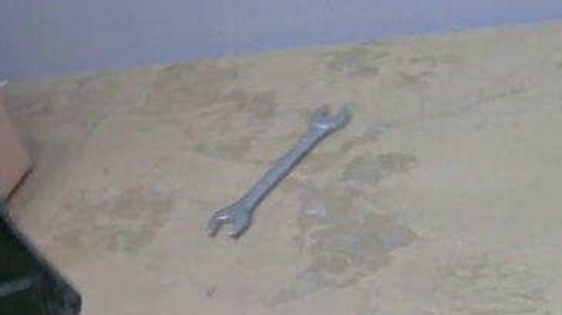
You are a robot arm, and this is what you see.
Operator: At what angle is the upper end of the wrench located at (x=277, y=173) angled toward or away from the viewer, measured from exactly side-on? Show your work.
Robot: Ends: upper (x=343, y=103); lower (x=214, y=238)
Axis, lower to upper (right, down, forward): x=0.61, y=-0.61, z=0.51
Result: 30 deg away from the viewer
